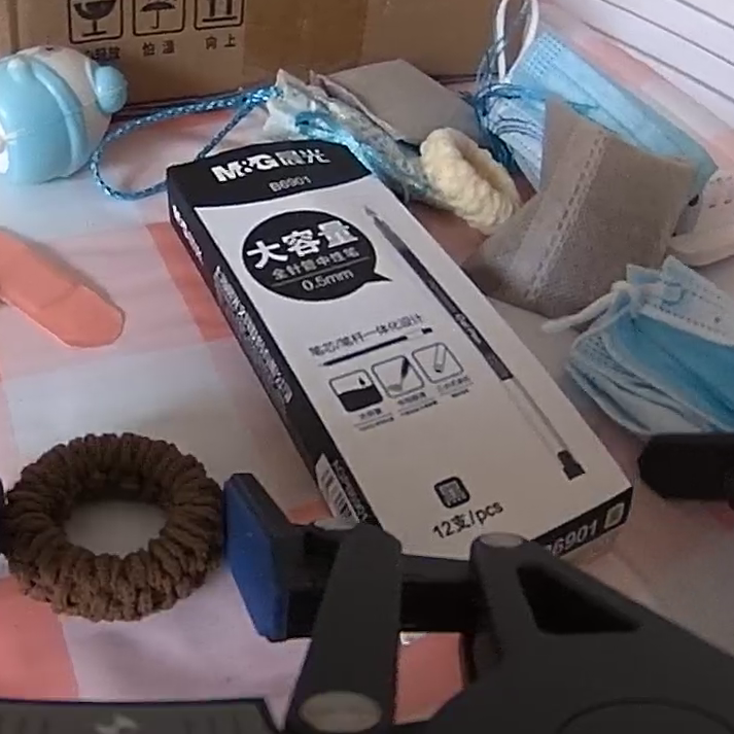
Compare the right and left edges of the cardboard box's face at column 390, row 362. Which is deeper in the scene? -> Right.
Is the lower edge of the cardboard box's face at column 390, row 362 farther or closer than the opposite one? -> Closer.
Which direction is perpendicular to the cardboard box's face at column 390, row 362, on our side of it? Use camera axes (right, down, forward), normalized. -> (0.16, -0.66, -0.74)
